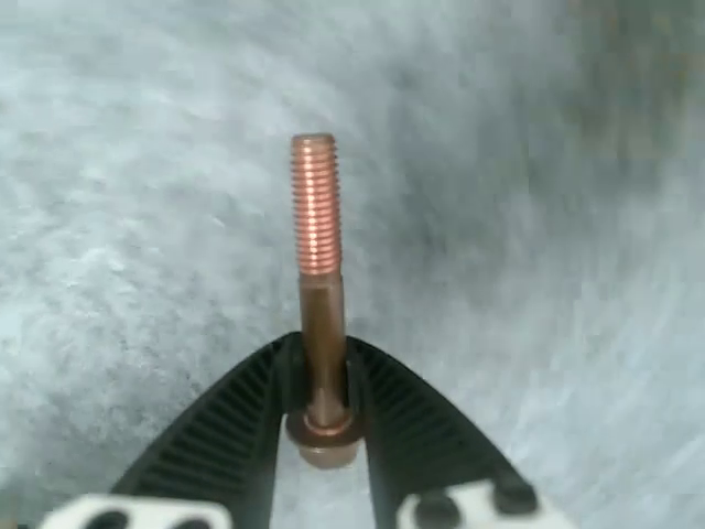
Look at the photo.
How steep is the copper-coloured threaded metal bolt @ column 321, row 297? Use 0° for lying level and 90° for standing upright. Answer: 3°.
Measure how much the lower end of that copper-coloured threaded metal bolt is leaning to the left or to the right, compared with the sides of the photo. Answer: 3° right.
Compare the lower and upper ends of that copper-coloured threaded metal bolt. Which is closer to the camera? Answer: Upper.
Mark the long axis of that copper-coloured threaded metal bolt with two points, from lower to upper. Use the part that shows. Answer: column 329, row 467 and column 312, row 134
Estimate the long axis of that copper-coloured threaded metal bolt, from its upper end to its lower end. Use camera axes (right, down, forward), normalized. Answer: (0.03, 0.93, 0.36)
